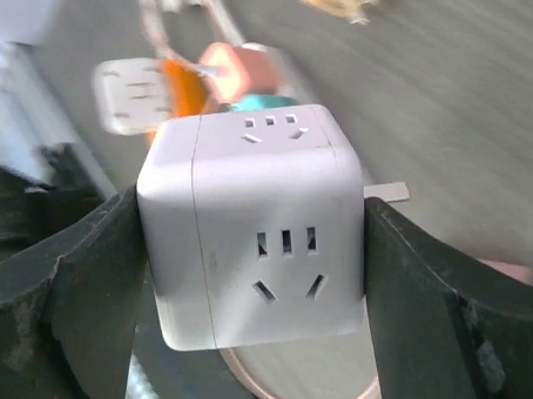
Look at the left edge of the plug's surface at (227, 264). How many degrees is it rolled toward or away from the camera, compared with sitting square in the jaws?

1° toward the camera

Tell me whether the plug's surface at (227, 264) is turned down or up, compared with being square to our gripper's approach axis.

up

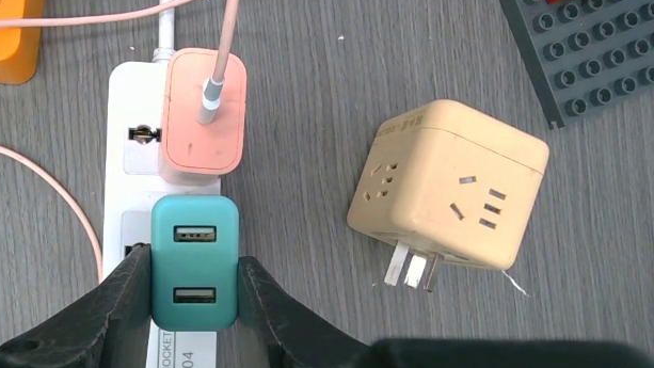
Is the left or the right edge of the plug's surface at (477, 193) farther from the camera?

the right edge

